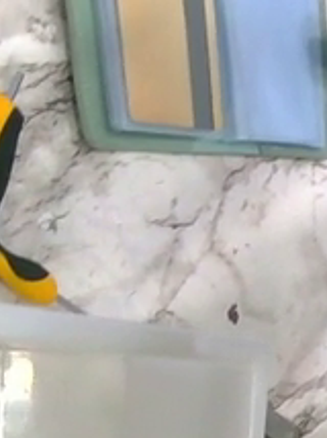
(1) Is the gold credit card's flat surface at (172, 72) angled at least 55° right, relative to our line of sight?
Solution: No
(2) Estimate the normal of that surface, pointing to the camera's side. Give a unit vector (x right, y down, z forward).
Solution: x=0.68, y=-0.06, z=-0.73
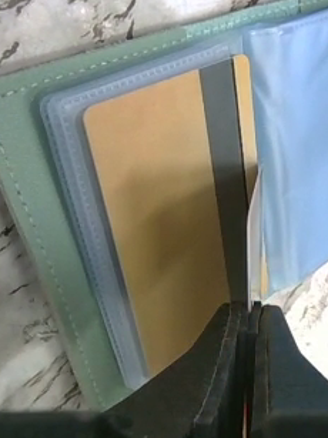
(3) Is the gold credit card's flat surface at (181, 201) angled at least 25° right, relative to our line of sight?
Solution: Yes
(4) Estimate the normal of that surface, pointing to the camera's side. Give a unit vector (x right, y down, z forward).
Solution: x=0.57, y=0.30, z=-0.77
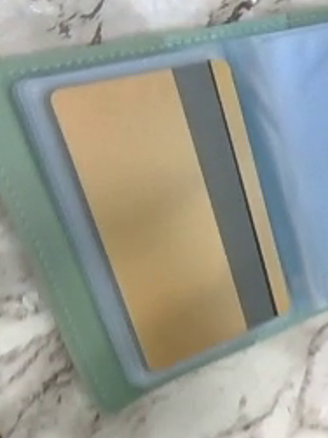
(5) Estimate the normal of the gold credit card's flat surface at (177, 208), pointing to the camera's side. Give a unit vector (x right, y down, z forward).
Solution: x=0.37, y=0.08, z=-0.92
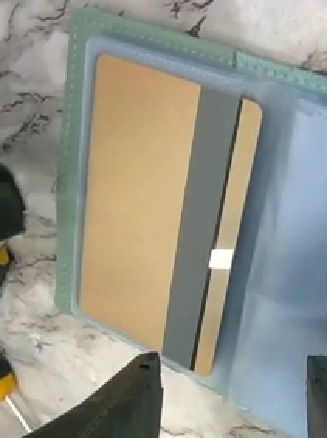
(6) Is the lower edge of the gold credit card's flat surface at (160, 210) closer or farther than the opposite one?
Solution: Farther
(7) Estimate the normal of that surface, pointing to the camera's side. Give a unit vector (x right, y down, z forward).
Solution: x=-0.61, y=0.23, z=-0.76
